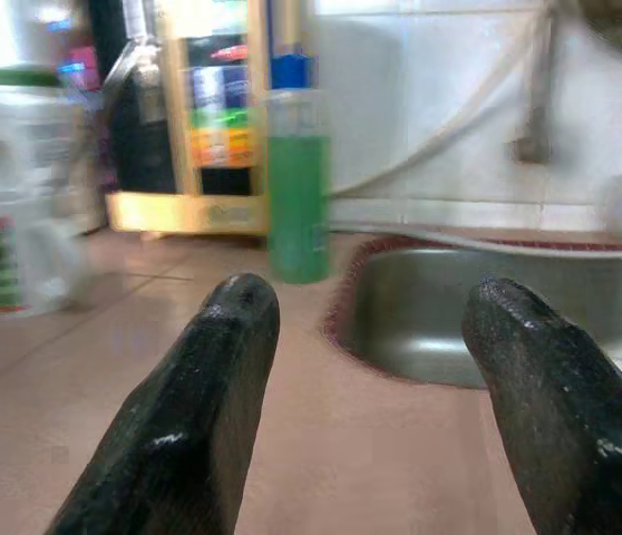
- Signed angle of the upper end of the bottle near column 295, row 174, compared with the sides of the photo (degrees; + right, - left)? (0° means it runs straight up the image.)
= -2
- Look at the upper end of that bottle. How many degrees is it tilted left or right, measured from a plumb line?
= 1 deg left
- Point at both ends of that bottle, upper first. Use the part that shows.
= column 290, row 55 and column 300, row 283
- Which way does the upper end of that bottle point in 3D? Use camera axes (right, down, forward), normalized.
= x=-0.03, y=-0.95, z=-0.30
